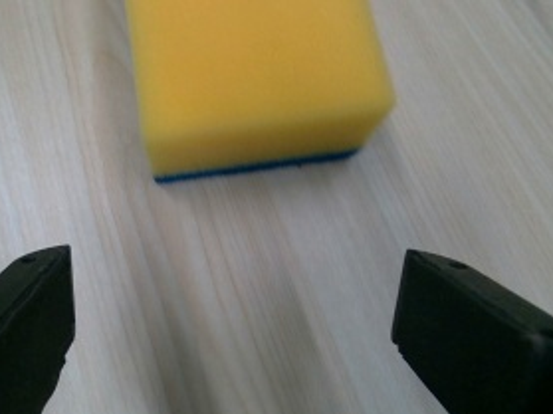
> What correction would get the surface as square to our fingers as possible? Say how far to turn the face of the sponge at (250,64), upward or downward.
Turn it down by 28 deg
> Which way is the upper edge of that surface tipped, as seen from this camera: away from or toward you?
Away
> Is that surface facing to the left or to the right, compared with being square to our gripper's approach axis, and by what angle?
Left by 2 deg
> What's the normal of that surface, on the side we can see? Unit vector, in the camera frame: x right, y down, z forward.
x=0.17, y=-0.24, z=-0.95
